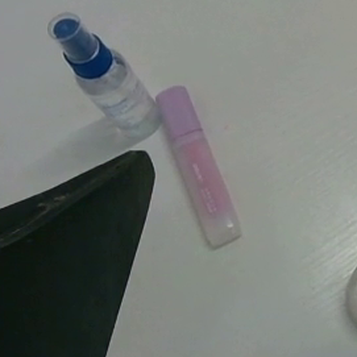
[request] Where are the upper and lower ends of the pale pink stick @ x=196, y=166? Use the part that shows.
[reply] x=164, y=89 and x=229, y=243
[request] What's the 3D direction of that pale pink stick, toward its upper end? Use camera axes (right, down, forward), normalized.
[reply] (-0.36, -0.88, 0.30)
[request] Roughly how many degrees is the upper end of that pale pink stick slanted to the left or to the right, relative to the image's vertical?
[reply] 23 degrees left
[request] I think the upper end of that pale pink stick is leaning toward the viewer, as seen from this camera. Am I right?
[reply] no
